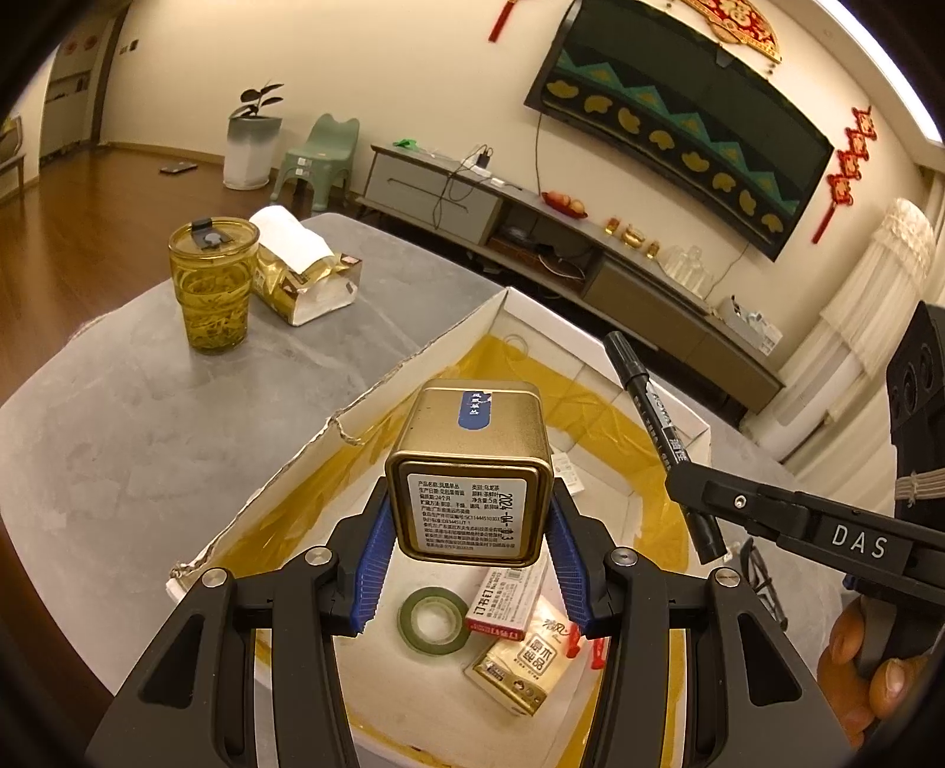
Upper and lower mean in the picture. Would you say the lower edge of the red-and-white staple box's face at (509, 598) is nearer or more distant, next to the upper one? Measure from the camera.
Nearer.
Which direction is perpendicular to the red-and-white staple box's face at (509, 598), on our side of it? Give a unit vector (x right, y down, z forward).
[-0.02, -0.94, -0.35]
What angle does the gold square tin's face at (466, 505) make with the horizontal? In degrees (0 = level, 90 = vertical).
70 degrees.
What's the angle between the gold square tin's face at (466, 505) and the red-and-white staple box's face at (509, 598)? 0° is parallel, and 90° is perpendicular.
88 degrees.
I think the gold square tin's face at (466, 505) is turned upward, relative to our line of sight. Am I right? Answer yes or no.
No.
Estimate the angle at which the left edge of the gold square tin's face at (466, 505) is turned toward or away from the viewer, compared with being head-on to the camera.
Away from the viewer by 6 degrees.
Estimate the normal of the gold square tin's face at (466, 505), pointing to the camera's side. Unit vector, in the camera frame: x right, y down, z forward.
[-0.07, 0.32, -0.94]
